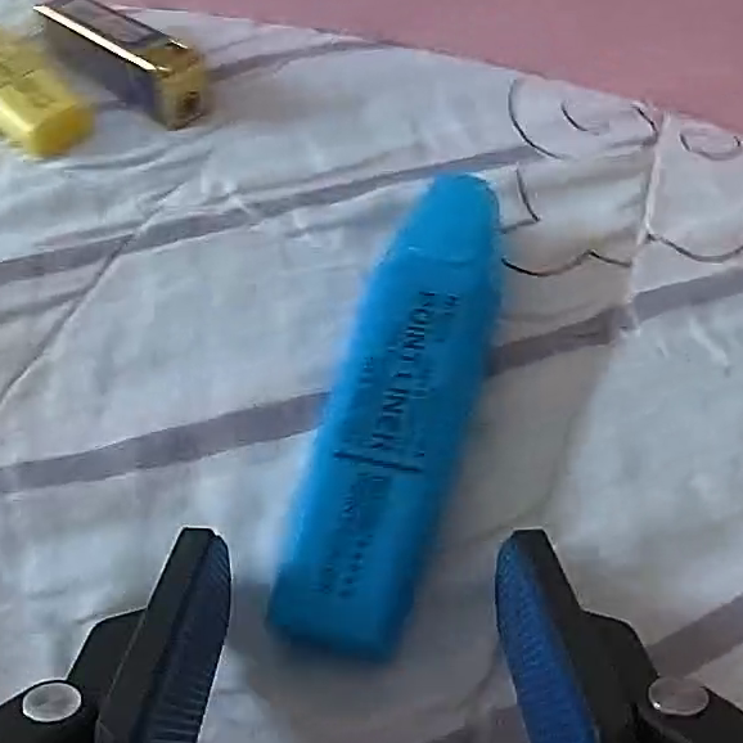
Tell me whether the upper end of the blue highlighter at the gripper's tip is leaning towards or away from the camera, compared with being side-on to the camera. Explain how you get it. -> Ends: upper (468, 175); lower (326, 650)
Axis, lower to upper (right, down, forward): x=0.27, y=-0.81, z=0.52
Result: away from the camera
